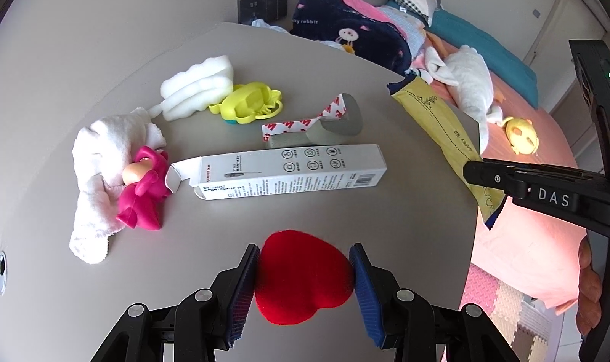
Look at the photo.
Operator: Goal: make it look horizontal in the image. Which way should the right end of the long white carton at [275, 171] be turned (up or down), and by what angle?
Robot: Turn it 4 degrees down
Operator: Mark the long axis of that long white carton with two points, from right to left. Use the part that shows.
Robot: [385, 165] and [165, 182]
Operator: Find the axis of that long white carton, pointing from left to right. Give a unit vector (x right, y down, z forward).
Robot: x=0.98, y=-0.07, z=0.16
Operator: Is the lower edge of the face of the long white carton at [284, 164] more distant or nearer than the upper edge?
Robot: Nearer
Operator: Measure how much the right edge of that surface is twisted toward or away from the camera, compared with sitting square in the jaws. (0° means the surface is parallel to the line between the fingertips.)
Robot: 5 degrees away from the camera
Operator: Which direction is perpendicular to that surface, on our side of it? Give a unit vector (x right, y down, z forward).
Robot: x=0.10, y=-0.54, z=-0.84
